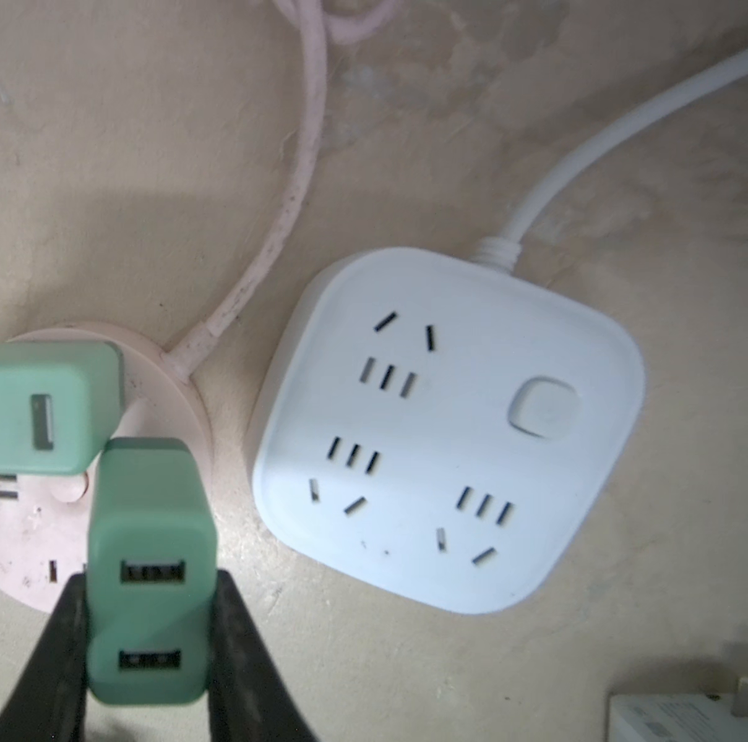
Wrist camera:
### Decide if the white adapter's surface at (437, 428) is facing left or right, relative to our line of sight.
Right

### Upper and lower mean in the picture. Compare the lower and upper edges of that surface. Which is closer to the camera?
The upper edge

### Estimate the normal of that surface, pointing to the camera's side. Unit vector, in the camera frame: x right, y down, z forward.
(0.35, 0.17, -0.92)

